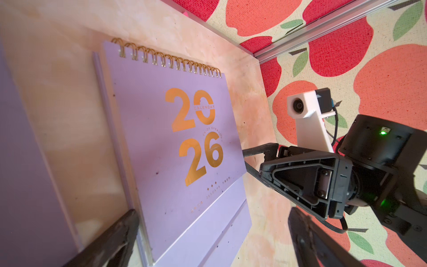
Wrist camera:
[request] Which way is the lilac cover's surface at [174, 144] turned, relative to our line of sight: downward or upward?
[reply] Up
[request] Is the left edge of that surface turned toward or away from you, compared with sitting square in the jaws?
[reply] Toward
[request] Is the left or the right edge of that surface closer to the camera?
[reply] Left
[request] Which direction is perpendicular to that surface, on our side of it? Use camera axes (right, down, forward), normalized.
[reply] [0.77, -0.16, -0.61]
